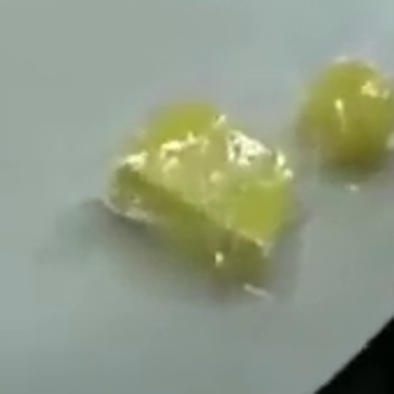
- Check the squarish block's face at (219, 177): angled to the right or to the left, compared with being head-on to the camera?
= right
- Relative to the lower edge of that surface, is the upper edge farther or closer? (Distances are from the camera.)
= farther
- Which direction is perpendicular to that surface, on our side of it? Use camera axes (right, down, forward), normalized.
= x=0.42, y=-0.52, z=-0.75
